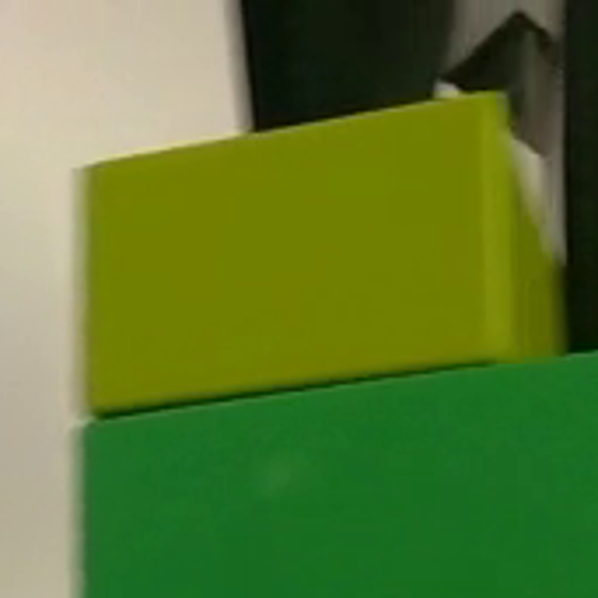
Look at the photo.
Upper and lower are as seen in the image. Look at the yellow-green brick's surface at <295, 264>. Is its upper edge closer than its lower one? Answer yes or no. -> no
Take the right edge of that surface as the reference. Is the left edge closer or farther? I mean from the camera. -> farther
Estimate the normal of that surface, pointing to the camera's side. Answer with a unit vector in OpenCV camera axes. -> (-0.33, -0.37, -0.87)
